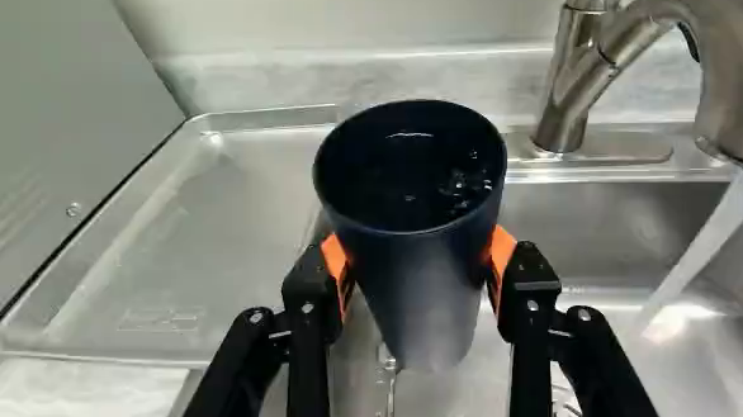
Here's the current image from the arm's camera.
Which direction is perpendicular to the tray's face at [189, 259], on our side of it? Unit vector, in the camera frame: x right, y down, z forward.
[-0.08, -0.67, -0.74]
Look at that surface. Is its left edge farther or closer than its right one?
Farther.
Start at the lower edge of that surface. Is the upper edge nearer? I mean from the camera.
No.
